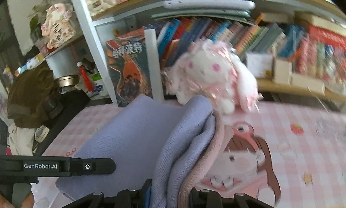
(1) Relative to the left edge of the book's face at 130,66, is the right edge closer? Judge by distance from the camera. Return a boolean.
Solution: true
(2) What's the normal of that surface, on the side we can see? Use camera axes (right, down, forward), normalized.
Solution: [-0.52, 0.30, -0.80]
